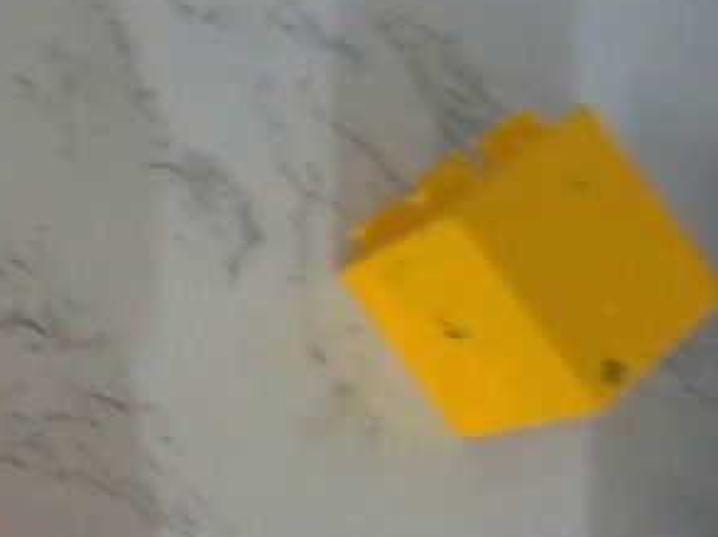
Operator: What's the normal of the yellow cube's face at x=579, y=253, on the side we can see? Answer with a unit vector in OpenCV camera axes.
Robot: [0.52, -0.27, -0.81]
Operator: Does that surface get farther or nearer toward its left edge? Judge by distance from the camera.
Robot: Nearer.
